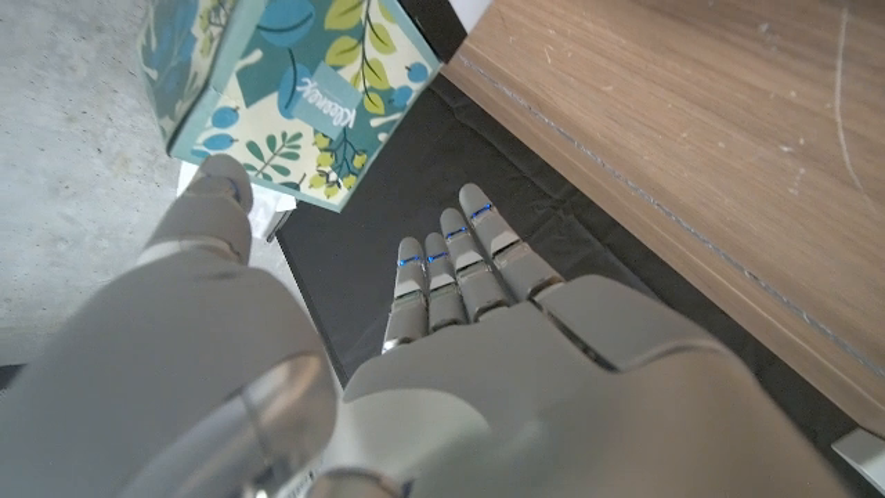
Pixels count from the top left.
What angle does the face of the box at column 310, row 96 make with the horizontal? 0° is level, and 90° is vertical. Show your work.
Normal (right, down, forward): x=0.59, y=0.69, z=-0.43
Up: x=-0.65, y=0.72, z=0.24
Result: 90 degrees
